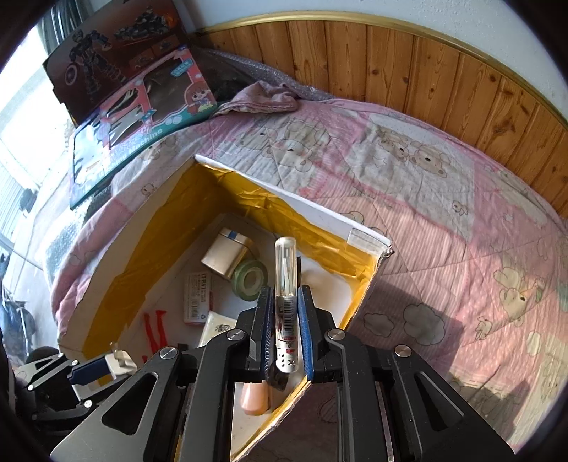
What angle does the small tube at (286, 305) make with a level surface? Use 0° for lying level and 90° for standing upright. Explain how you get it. Ends: upper (286, 236); lower (286, 373)
Axis, lower to upper (right, down, forward): (-0.01, -0.95, 0.32)
Up: (-0.14, -0.49, -0.86)
Result: 11 deg
